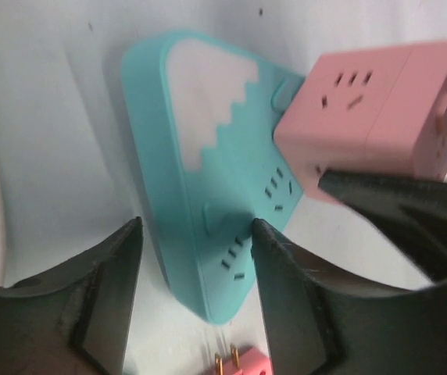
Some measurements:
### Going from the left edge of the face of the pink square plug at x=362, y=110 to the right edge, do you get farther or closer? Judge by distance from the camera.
Closer

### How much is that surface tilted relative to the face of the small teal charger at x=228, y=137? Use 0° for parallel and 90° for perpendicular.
85 deg

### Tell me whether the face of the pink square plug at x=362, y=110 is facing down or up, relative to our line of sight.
Up

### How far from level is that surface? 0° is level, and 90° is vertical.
78 deg

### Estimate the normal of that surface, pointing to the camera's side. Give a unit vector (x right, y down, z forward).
x=-0.50, y=-0.55, z=-0.67

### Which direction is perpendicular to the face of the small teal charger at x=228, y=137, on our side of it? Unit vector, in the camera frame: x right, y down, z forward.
x=0.65, y=0.15, z=-0.74

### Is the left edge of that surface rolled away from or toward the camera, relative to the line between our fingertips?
Toward

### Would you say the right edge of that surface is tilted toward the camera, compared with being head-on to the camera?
No

